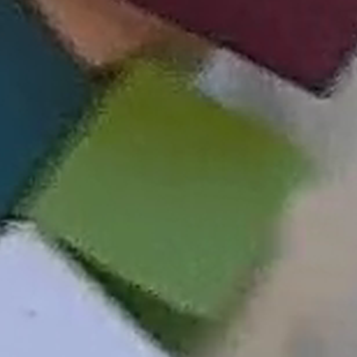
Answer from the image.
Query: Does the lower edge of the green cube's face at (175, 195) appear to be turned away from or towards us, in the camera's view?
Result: Towards
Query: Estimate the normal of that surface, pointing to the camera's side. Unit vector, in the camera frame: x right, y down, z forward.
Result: (0.25, -0.35, -0.90)
